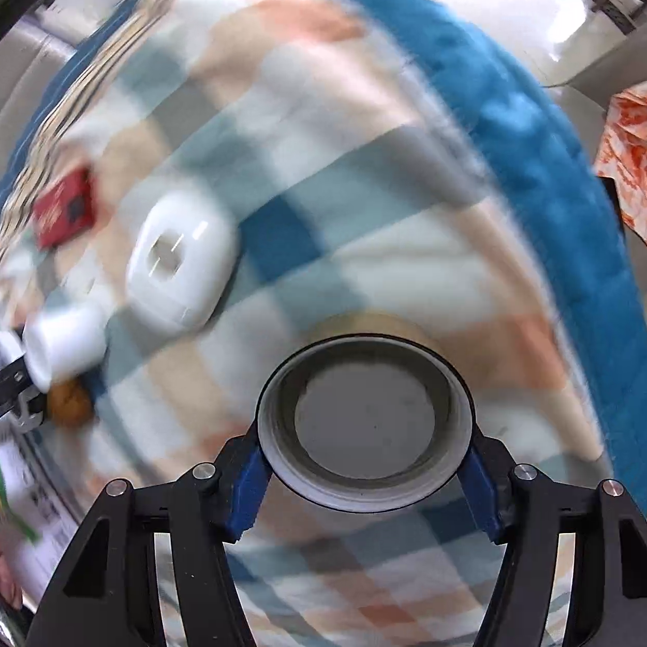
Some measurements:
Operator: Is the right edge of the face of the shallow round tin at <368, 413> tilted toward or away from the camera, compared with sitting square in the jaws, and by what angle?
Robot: toward the camera by 4 degrees
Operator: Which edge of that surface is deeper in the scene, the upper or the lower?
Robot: the lower edge
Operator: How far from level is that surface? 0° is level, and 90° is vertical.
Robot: 4 degrees
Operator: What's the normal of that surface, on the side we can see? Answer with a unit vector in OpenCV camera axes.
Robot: x=-0.18, y=0.11, z=-0.98
